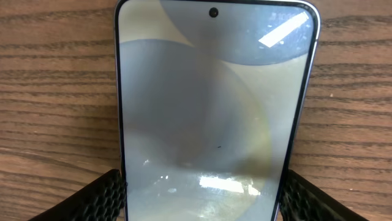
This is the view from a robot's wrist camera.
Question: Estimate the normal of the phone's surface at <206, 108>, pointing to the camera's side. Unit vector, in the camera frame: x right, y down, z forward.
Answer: x=-0.09, y=0.27, z=-0.96

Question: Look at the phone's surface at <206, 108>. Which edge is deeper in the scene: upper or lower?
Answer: lower

